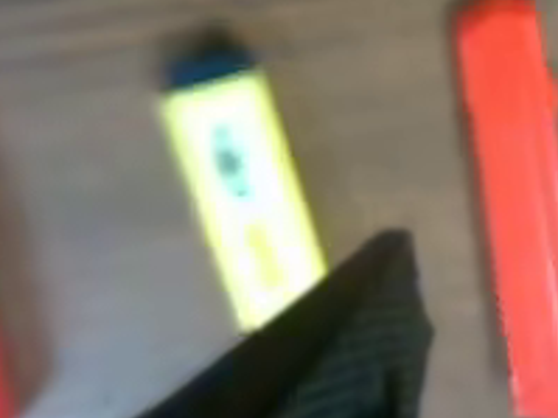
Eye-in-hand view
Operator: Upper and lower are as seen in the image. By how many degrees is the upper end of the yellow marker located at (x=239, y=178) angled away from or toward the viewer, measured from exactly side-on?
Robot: 14° toward the viewer
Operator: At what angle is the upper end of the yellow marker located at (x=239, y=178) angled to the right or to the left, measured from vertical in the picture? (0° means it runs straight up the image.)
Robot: 21° to the left
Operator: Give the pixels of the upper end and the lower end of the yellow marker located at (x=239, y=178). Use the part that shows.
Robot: (x=189, y=46) and (x=291, y=311)
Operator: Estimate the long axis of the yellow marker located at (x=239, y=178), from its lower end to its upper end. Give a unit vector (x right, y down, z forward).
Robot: [-0.36, -0.89, -0.28]
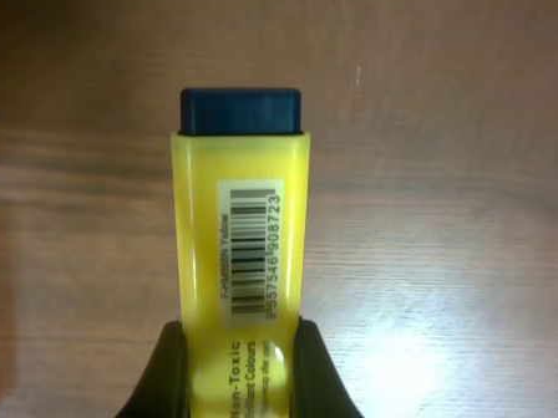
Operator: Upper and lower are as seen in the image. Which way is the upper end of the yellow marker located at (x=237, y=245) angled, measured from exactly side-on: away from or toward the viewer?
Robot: toward the viewer
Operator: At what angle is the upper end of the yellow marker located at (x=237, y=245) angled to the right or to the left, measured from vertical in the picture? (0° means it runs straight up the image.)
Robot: 0°
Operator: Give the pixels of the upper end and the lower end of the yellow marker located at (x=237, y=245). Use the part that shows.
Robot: (x=239, y=89) and (x=236, y=417)
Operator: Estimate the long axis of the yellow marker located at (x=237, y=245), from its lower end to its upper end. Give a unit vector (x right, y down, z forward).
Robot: [0.03, -0.96, -0.28]
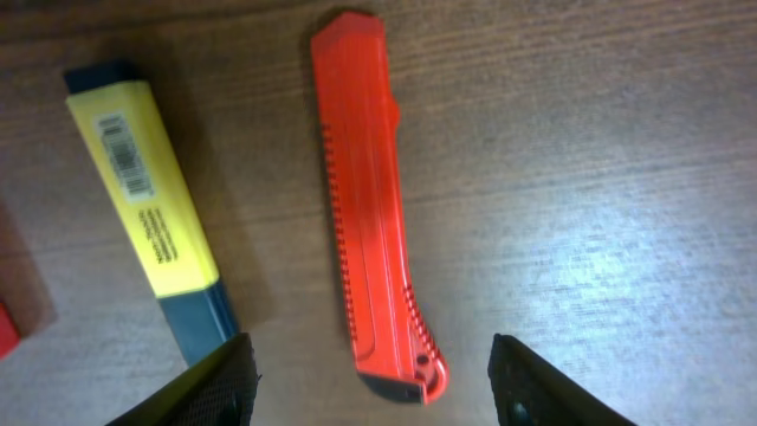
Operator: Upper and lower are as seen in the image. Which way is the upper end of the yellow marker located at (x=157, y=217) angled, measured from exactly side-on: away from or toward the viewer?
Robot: toward the viewer
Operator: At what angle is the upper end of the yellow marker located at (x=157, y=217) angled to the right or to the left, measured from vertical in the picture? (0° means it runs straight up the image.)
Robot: 22° to the left
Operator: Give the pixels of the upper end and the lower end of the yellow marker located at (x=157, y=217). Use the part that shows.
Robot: (x=95, y=64) and (x=213, y=353)
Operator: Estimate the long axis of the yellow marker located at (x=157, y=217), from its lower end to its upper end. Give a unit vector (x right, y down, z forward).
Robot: [-0.21, -0.93, -0.30]
